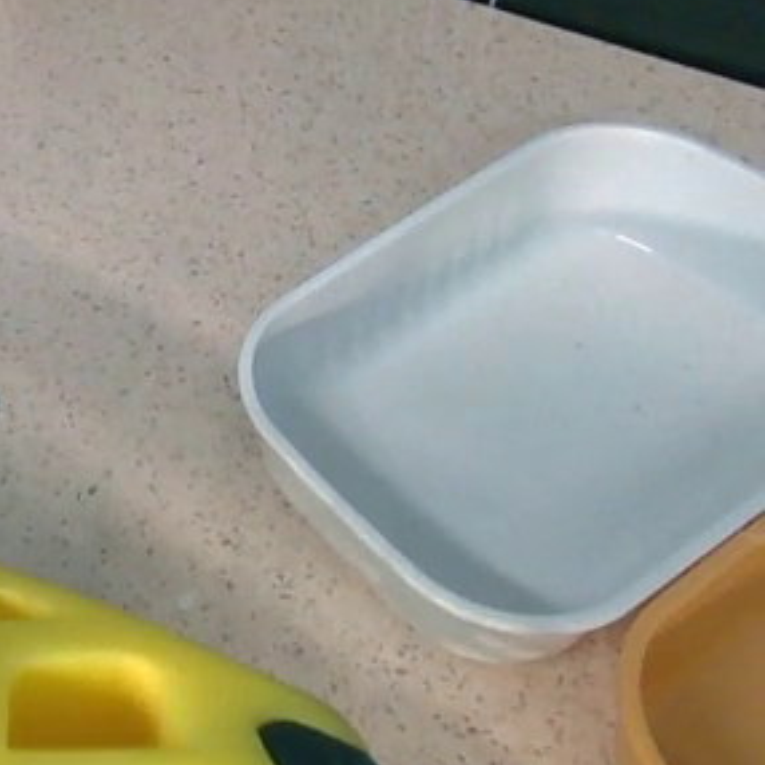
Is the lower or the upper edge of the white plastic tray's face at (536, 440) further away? The upper edge
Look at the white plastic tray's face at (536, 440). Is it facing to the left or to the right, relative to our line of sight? To the right
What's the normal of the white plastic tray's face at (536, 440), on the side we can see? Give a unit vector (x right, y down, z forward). (0.10, -0.56, -0.82)
